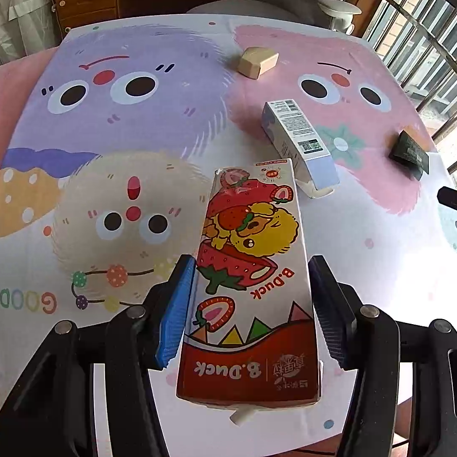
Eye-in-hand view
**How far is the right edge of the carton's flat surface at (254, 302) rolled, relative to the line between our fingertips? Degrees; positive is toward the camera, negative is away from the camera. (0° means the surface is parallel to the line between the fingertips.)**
7

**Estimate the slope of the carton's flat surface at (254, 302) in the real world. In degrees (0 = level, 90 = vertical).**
27°.

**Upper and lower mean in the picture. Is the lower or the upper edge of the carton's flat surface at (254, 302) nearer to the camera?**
The lower edge.

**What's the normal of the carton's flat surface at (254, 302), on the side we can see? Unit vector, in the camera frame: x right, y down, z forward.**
x=-0.17, y=-0.65, z=-0.74

